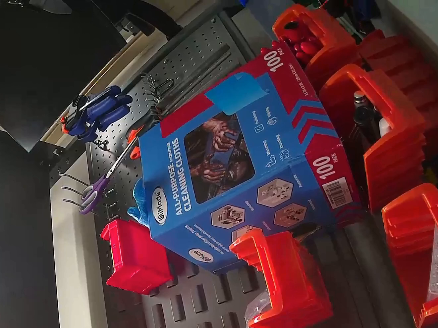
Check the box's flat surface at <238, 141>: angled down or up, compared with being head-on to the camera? Up
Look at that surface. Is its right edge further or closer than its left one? Closer
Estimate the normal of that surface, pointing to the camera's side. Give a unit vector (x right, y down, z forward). (-0.48, -0.50, -0.72)
